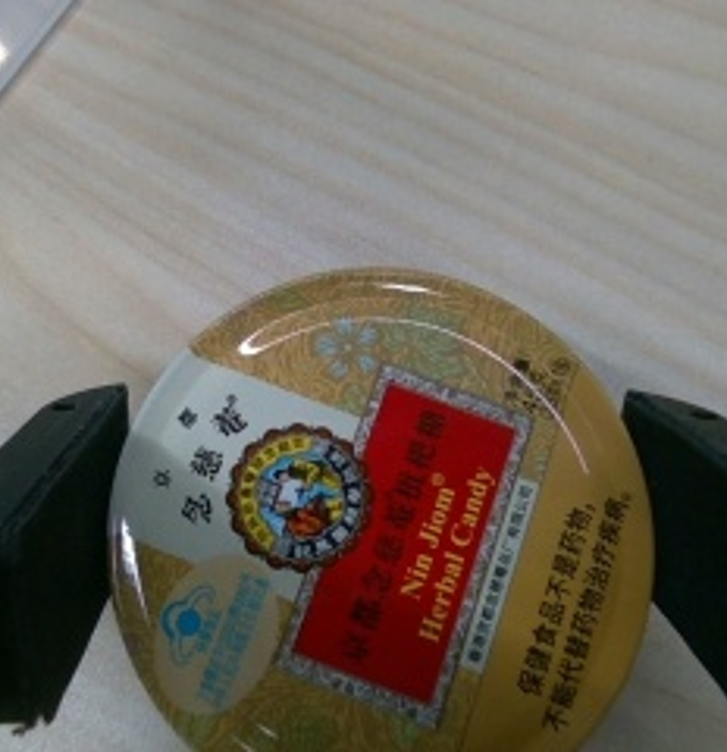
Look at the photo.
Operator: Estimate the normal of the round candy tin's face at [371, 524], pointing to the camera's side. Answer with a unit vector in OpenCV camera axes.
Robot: (0.11, -0.18, -0.98)
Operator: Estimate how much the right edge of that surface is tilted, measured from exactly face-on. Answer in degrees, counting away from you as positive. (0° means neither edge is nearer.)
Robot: 7
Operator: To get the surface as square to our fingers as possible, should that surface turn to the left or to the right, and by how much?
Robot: Turn it 1 degree to the left.
